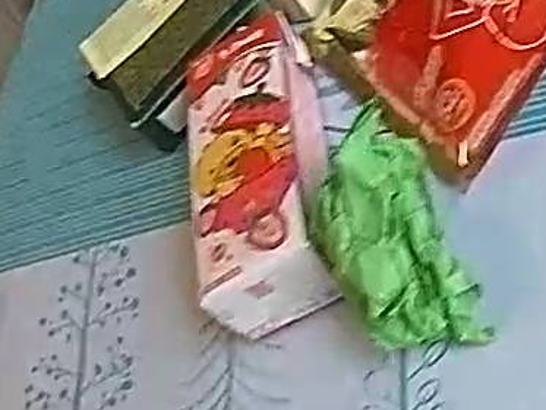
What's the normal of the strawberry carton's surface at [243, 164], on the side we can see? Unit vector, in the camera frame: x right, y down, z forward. x=-0.56, y=-0.50, z=-0.66
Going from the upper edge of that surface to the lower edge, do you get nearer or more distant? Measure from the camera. Nearer
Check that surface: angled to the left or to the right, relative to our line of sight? To the left
